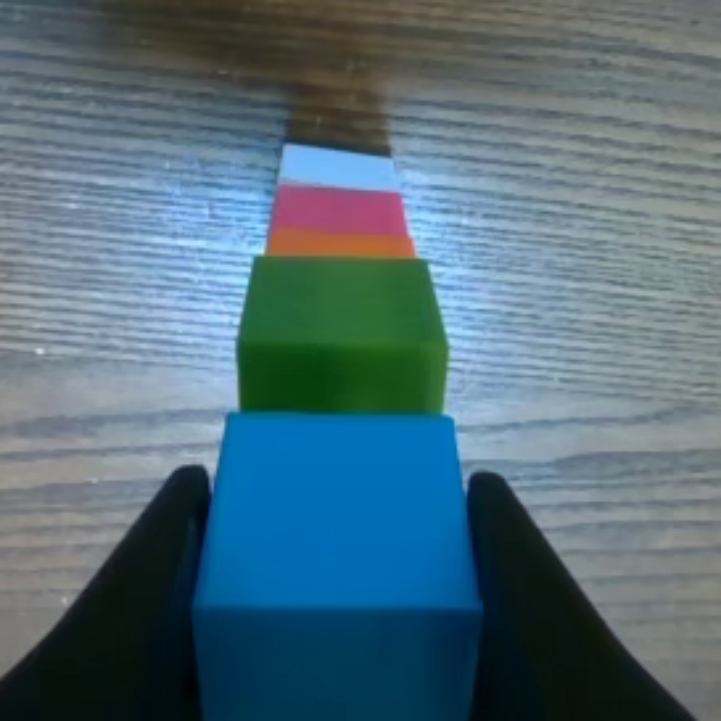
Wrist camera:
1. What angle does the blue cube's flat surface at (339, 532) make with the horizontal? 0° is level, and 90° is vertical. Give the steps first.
Normal (right, down, forward): [0.04, -0.77, -0.64]
Up: [0.03, 0.48, -0.87]
Result: 79°
